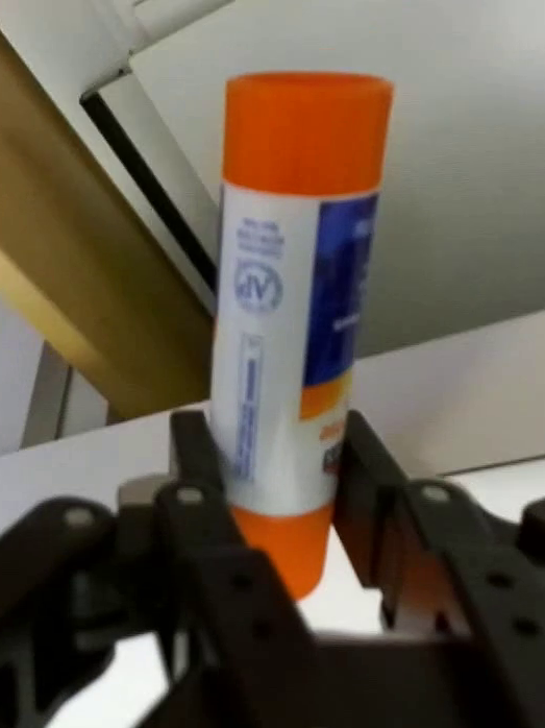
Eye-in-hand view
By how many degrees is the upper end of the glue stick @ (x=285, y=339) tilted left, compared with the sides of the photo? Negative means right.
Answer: -3
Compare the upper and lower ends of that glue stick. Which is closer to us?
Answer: Upper.
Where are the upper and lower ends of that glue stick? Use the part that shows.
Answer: (x=300, y=72) and (x=271, y=595)
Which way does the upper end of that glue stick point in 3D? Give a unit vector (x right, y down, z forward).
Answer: x=0.04, y=-0.89, z=-0.45
